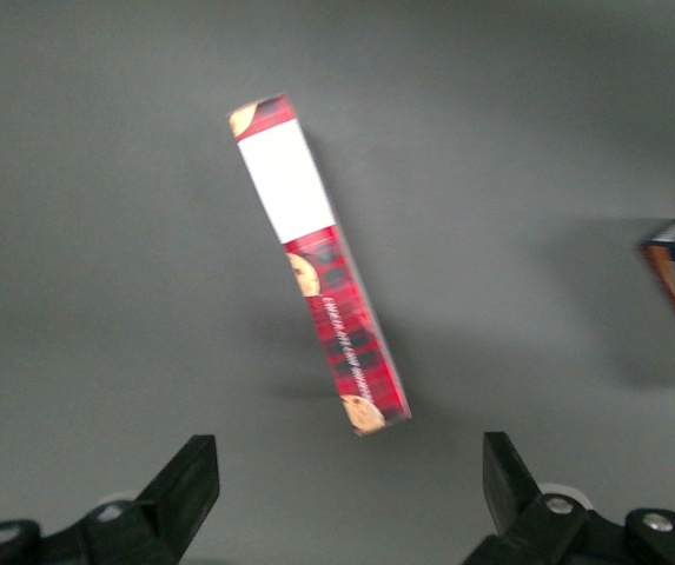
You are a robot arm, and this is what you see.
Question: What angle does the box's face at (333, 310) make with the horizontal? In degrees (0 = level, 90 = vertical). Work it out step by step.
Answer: Normal (right, down, forward): [-0.05, 0.07, -1.00]
Up: [-0.08, 0.08, -0.99]
Result: 2 deg

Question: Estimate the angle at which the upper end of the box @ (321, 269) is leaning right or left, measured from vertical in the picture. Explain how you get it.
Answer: Ends: upper (254, 102); lower (385, 427)
Result: 22 deg left

